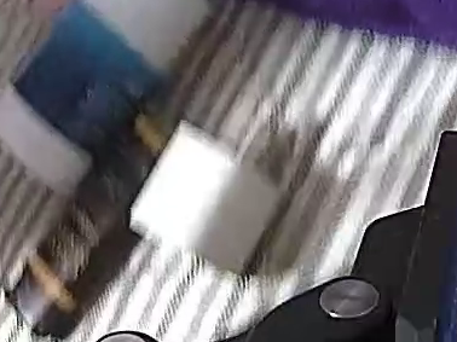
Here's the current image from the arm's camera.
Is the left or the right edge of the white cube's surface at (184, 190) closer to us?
the right edge

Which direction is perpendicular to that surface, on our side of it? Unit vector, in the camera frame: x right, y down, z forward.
(-0.46, -0.34, -0.82)

